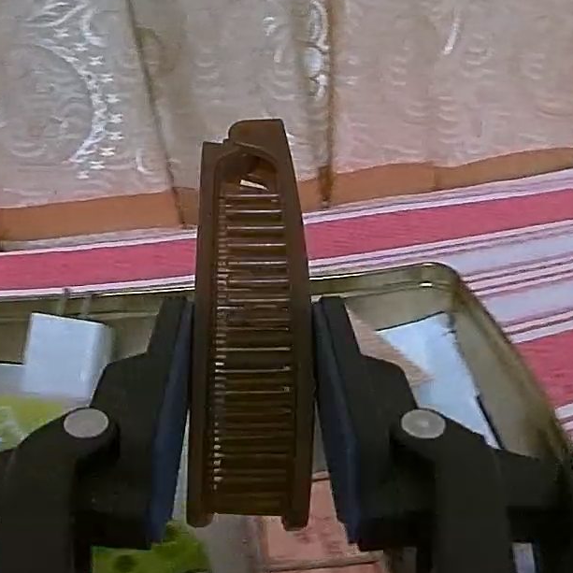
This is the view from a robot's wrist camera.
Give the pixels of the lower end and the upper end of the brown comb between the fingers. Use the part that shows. <252, 528> and <248, 120>
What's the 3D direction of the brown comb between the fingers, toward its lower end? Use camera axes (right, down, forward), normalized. [0.05, 0.88, -0.48]
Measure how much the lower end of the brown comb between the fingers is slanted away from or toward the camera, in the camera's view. Toward the camera by 29°.
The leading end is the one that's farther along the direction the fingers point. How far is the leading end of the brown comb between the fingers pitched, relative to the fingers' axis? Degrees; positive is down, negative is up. -35
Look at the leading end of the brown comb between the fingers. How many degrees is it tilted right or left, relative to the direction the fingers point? Left by 1°.
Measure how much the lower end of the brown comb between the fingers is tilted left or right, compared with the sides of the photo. Right by 1°.
